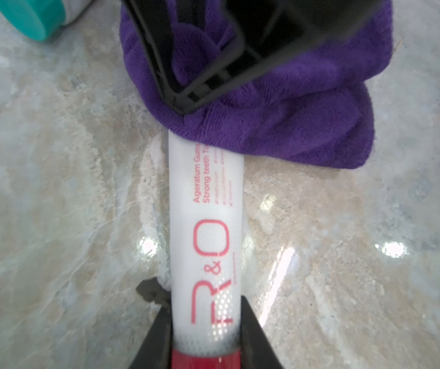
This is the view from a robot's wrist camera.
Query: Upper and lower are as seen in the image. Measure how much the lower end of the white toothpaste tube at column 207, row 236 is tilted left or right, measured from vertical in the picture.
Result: 1° right
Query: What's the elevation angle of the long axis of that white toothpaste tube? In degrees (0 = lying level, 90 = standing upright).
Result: 1°
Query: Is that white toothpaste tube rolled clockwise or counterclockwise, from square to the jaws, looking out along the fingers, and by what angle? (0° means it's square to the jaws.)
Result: 1° counterclockwise
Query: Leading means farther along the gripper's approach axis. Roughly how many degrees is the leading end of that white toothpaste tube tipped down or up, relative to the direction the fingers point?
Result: 48° up
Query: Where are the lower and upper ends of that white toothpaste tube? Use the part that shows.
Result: column 209, row 368 and column 205, row 130
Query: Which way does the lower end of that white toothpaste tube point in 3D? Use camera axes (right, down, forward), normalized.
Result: [0.04, 0.96, -0.26]
